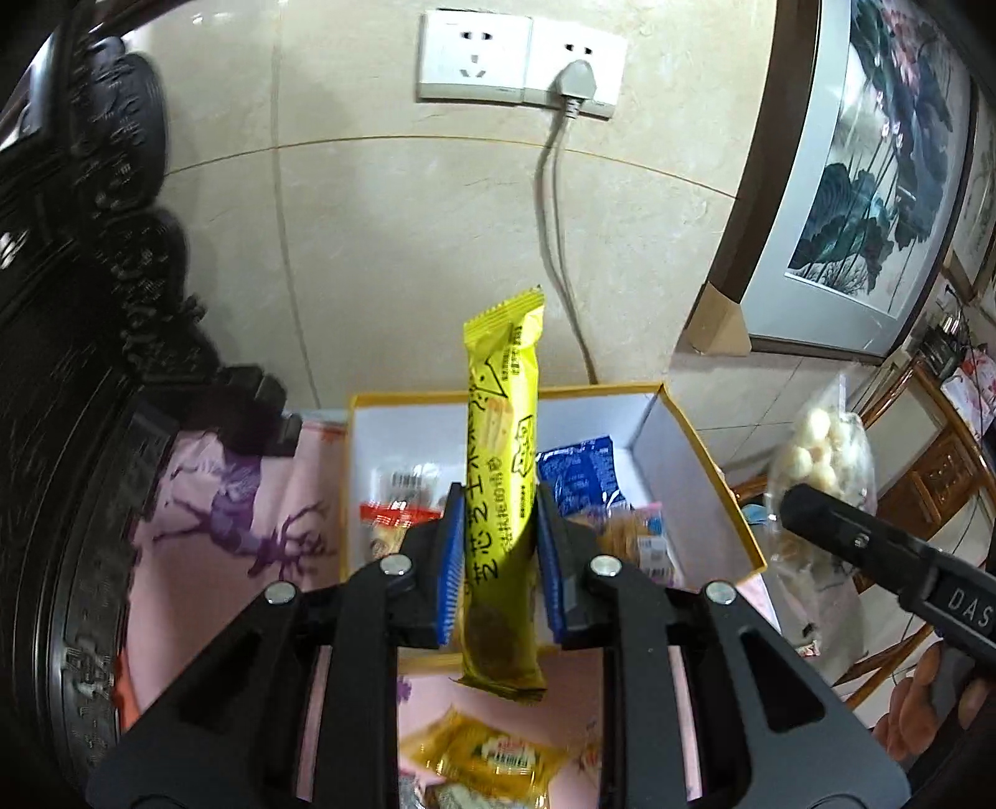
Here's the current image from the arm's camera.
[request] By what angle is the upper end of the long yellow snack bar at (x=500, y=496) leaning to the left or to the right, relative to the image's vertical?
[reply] 0 deg.
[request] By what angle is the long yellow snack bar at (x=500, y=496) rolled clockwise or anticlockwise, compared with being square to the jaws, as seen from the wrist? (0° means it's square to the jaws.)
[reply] 0 deg.
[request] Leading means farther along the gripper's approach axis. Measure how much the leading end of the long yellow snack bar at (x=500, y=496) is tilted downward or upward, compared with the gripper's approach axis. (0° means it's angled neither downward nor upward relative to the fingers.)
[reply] 59 deg up.
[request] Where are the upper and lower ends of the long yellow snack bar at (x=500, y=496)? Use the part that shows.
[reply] (x=501, y=288) and (x=498, y=700)
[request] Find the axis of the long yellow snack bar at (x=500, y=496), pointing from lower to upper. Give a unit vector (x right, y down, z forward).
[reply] (0.01, -0.97, 0.25)
